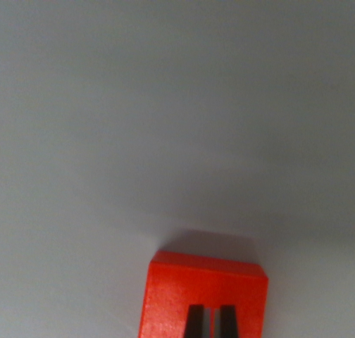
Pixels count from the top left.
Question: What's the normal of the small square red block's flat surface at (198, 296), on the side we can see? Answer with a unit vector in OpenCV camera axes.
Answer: [-0.04, -0.04, -1.00]

